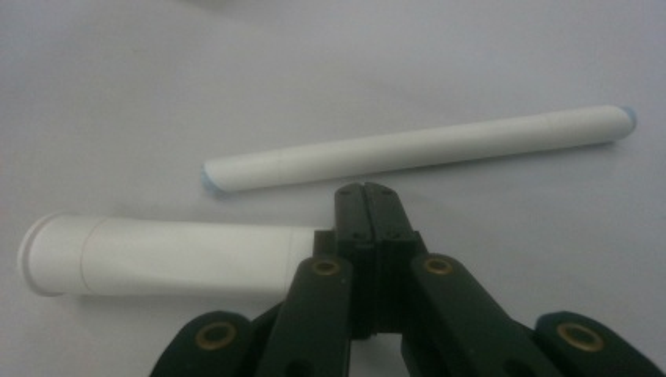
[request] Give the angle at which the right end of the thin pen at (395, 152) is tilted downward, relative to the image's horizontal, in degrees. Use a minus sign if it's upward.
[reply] -7
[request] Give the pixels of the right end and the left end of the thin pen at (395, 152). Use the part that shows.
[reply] (635, 120) and (203, 177)
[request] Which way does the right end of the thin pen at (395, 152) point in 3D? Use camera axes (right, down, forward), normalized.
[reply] (0.99, -0.13, -0.04)
